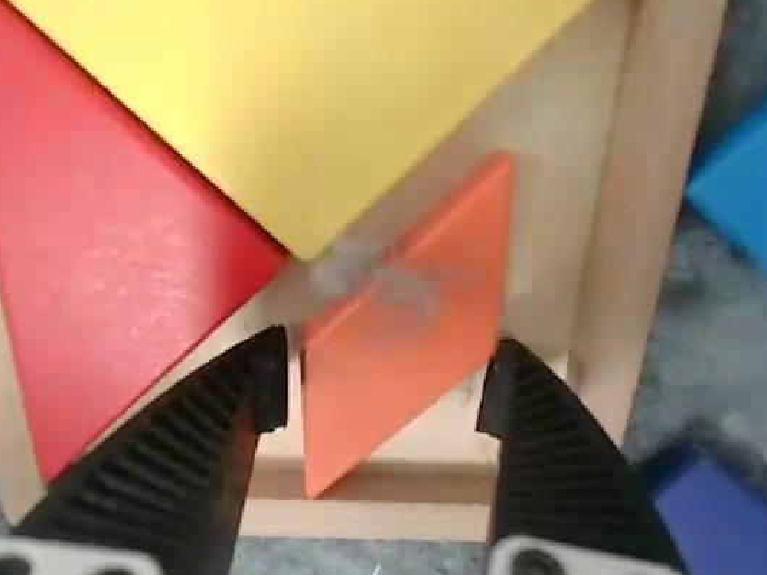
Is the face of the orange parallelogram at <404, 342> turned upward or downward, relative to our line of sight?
down
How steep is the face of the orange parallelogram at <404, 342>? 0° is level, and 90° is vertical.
2 degrees
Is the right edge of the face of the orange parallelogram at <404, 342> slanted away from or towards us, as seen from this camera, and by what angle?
4 degrees away
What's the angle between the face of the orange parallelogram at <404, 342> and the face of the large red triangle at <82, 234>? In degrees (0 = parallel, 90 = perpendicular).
2 degrees
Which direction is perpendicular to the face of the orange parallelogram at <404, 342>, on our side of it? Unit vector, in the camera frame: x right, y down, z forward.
x=0.03, y=0.46, z=-0.89
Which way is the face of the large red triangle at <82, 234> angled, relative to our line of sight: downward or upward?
down
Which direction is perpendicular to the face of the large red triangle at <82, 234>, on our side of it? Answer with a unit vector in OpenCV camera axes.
x=0.00, y=0.45, z=-0.89
